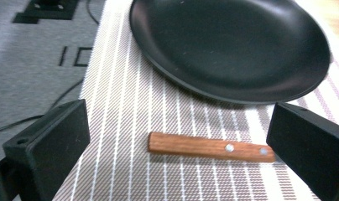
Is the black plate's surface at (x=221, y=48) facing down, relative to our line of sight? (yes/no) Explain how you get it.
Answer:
Normal (right, down, forward): (0.11, -0.50, -0.86)
Result: no
